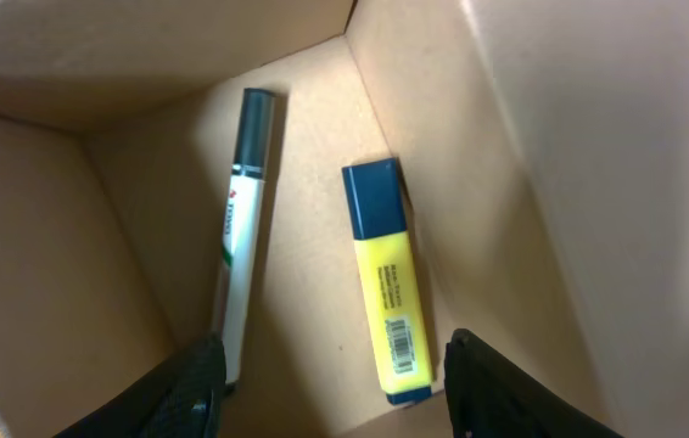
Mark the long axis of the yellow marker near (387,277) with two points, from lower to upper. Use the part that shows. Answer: (410,402) and (366,162)
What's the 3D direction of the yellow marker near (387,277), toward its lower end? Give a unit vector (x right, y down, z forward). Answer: x=0.18, y=0.98, z=0.11
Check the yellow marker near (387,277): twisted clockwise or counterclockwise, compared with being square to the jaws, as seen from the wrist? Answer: counterclockwise
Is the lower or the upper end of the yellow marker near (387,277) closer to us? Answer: the upper end
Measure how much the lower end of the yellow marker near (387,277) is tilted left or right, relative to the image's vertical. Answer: right by 10°
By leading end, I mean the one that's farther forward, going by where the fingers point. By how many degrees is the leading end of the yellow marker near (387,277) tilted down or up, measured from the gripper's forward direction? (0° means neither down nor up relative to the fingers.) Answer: up by 71°
